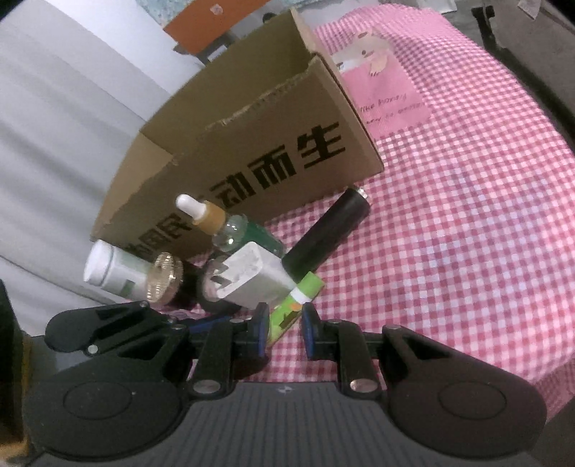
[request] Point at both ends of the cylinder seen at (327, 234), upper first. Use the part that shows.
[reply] (365, 192) and (288, 275)
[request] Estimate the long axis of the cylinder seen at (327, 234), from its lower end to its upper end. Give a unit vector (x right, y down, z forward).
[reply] [0.67, -0.73, -0.11]
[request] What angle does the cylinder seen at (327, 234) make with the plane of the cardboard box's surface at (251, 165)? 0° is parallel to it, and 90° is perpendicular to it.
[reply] 33 deg
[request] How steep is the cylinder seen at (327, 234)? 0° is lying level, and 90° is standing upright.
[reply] 2 deg
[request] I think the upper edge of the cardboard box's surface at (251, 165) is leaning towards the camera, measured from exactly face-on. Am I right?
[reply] yes
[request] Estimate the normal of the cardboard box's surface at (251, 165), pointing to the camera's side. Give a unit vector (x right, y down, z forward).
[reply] [0.06, 0.87, -0.48]
